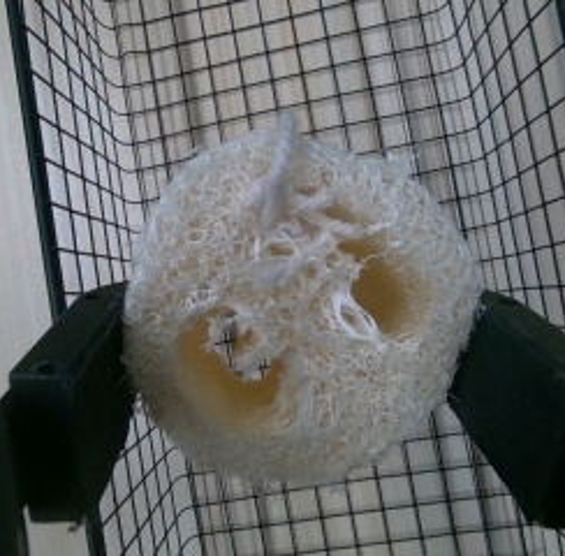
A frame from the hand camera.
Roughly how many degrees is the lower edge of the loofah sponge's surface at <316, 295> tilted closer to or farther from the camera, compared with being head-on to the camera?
3° farther
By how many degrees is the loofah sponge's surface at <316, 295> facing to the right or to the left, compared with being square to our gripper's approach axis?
3° right
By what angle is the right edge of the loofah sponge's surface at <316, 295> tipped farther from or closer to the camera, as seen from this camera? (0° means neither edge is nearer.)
11° farther
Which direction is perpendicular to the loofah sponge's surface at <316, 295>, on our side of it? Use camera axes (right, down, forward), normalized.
(0.13, 0.01, -0.99)
